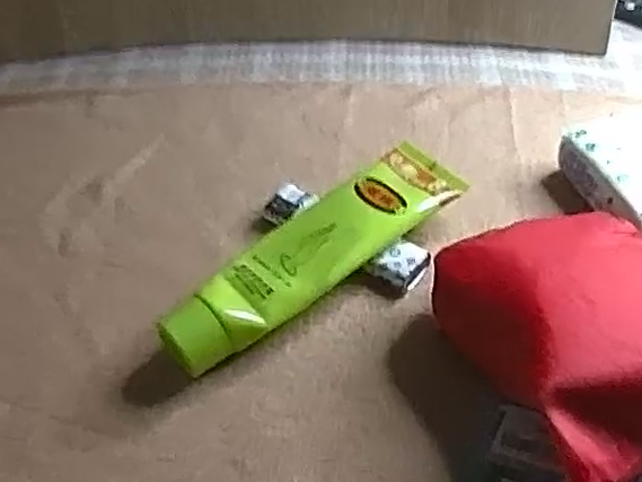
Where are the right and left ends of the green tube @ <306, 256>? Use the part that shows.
<446, 154> and <170, 362>

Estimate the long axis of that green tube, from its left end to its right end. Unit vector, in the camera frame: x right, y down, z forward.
[0.72, -0.53, 0.45]

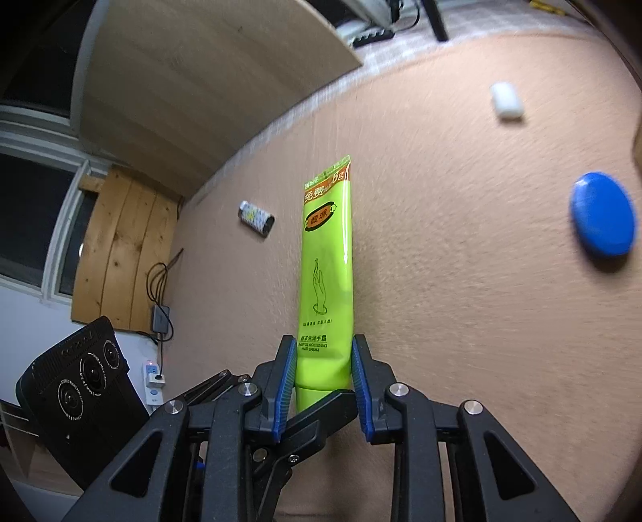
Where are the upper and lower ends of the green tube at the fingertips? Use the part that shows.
<329, 155> and <322, 412>

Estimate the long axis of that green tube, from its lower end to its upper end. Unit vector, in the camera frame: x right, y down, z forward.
[0.03, -0.95, 0.31]

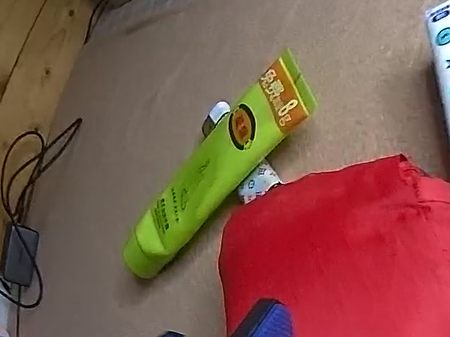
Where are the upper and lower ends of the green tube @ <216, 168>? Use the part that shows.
<307, 70> and <134, 272>

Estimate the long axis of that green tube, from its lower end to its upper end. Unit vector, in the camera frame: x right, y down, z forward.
[0.61, -0.66, -0.43]

